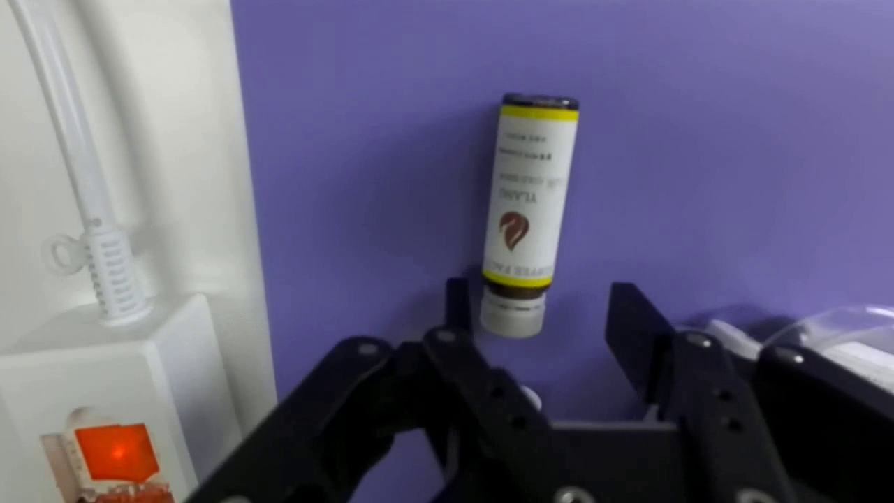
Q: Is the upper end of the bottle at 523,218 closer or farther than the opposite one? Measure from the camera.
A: closer
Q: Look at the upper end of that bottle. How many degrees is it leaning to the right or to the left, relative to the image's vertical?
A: to the right by 7 deg
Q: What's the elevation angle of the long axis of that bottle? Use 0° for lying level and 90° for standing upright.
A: 1 deg
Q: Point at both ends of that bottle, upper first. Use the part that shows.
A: 538,95 and 509,337
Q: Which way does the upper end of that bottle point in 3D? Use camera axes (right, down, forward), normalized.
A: x=0.07, y=-0.96, z=-0.28
